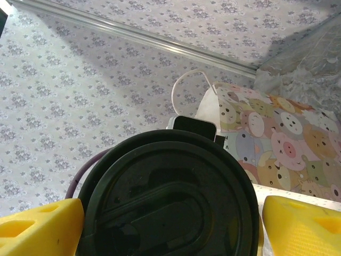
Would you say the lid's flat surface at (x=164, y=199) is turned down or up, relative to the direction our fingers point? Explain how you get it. Normal (right, down, forward): [0.13, -0.21, -0.97]
Fingers: [0.00, -0.43, 0.91]
Result: Up.
